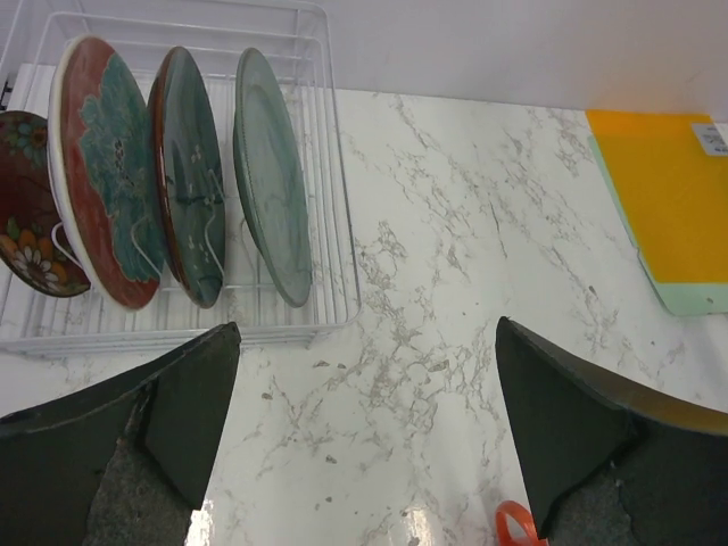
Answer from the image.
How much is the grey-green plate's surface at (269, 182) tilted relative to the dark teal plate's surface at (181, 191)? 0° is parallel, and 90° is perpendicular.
11°
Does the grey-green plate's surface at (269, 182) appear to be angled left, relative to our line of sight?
no
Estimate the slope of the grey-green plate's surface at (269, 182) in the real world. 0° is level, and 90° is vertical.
73°
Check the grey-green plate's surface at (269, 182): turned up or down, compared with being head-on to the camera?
up
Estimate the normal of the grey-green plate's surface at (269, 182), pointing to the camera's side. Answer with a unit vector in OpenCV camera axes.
x=0.99, y=-0.16, z=-0.05
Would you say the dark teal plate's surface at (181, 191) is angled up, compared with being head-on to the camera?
yes
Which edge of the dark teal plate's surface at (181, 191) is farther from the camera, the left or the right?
right
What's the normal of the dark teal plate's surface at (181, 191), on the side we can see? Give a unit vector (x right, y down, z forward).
x=0.98, y=-0.10, z=0.14
